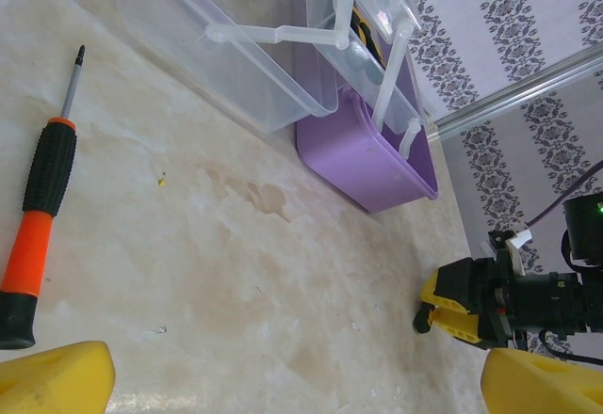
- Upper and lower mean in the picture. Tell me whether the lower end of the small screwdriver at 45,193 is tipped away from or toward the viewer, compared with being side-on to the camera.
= toward
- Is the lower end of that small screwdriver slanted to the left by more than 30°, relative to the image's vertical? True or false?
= false
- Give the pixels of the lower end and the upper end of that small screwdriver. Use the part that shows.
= 7,348 and 81,44
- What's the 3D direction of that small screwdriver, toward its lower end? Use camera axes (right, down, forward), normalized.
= (0.12, 0.85, -0.51)
